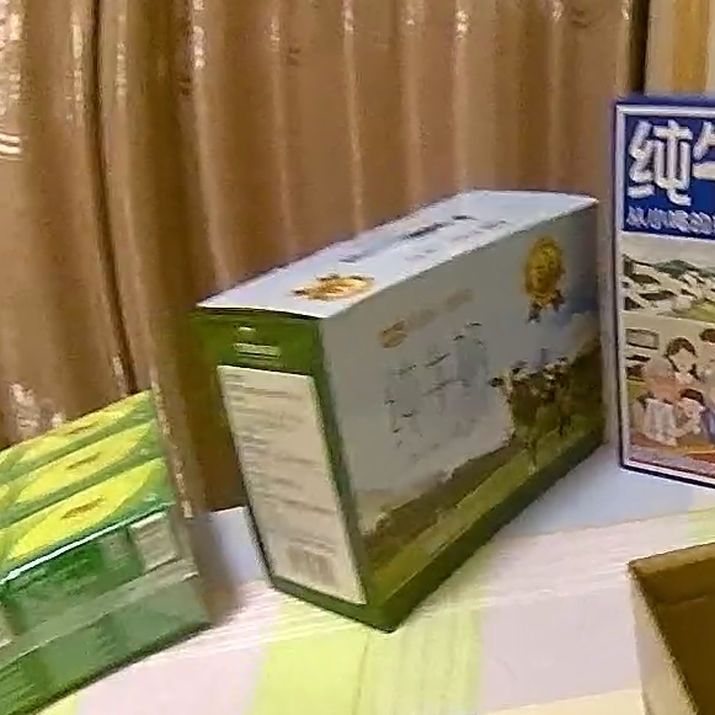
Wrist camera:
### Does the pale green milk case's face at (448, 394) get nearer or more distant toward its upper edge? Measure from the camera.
Nearer

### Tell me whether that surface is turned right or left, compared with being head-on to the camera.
Right

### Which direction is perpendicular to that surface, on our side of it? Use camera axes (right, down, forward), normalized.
[0.68, 0.10, -0.73]

